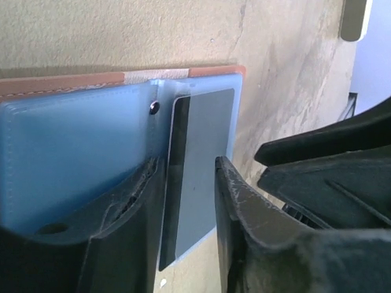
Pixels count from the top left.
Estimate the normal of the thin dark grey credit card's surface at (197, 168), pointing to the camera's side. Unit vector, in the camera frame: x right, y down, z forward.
(0.83, 0.21, -0.52)

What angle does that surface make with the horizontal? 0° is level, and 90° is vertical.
4 degrees

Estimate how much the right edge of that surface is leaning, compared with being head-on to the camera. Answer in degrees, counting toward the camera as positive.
-59

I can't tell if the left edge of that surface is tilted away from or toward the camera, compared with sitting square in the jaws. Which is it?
toward the camera

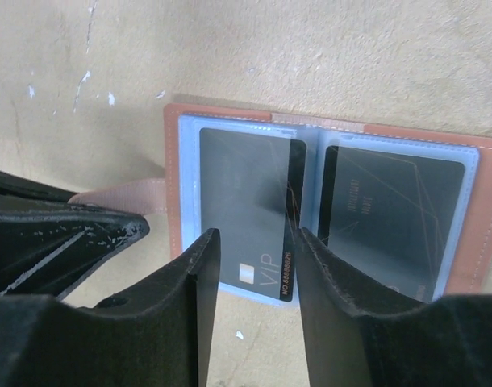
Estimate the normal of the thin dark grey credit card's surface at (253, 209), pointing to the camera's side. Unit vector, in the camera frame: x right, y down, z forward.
(-0.44, 0.30, -0.85)

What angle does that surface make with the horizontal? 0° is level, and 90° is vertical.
1 degree

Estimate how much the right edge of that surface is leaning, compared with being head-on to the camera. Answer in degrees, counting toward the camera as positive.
27

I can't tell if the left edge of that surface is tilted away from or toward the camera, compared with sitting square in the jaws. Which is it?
away from the camera

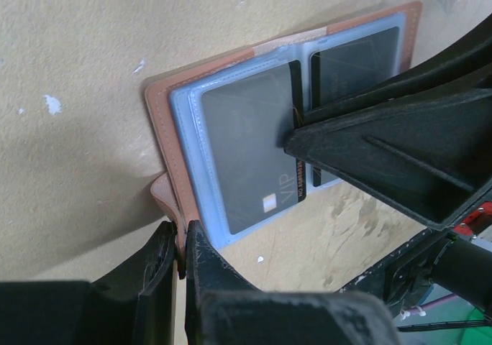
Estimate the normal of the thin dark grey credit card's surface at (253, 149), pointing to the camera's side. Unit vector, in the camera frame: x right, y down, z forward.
(0.57, 0.32, -0.75)

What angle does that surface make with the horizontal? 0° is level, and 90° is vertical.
4 degrees

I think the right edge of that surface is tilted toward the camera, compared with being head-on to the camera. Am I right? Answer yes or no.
no

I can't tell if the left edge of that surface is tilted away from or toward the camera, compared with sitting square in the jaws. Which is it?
toward the camera

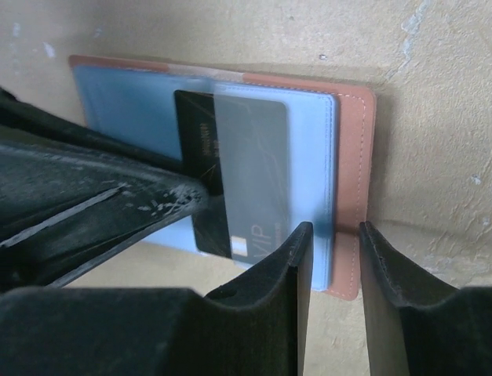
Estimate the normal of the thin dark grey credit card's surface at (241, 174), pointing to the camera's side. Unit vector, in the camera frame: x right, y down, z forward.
(-0.53, 0.38, -0.76)

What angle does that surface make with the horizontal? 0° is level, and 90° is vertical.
1 degree

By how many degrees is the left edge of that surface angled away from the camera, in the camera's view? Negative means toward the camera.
35

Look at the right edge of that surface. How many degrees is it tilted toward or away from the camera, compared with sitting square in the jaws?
toward the camera by 18 degrees

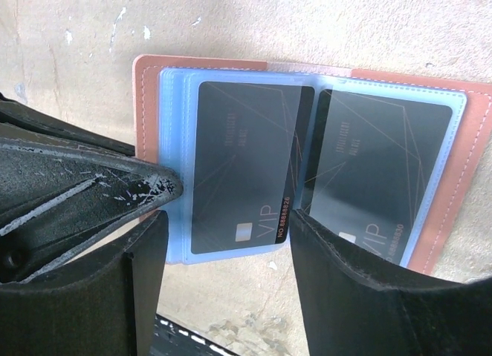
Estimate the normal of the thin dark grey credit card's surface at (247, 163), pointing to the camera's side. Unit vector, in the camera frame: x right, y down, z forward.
(0.38, 0.37, -0.85)

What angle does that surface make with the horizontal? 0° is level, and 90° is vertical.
48 degrees

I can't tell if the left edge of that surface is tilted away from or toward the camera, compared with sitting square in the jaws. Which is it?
toward the camera

